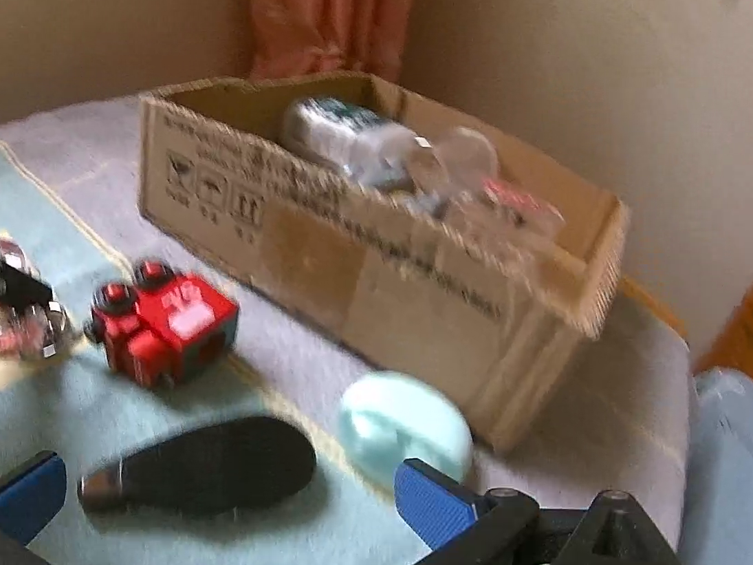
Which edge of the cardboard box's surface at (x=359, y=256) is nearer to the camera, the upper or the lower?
upper

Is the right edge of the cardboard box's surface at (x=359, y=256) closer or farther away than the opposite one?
closer

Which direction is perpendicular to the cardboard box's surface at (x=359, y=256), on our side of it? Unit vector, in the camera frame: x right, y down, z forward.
[-0.49, 0.36, -0.80]

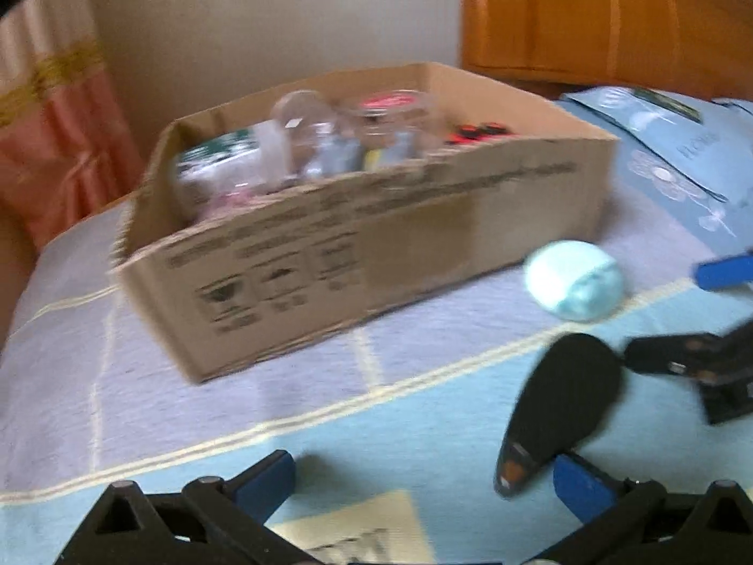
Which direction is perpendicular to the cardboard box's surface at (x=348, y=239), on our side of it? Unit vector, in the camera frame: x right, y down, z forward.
[0.37, 0.58, -0.73]

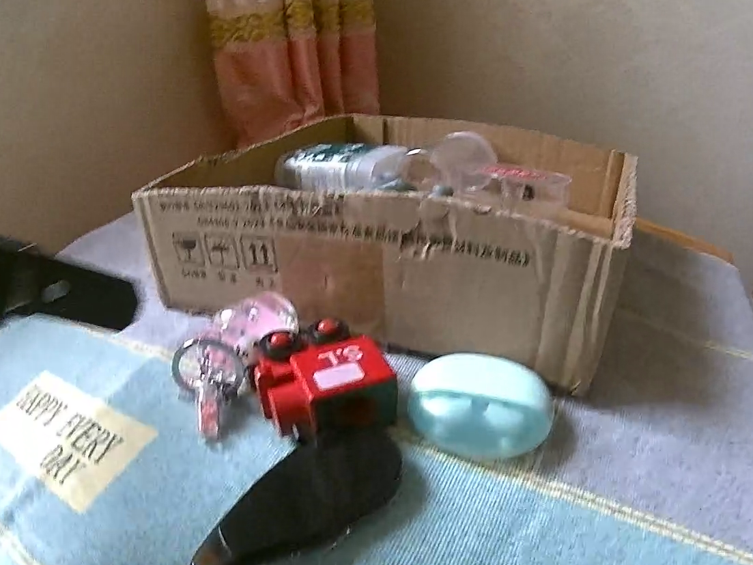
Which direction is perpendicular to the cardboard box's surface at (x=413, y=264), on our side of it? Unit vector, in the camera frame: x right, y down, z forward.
[-0.42, 0.42, -0.80]

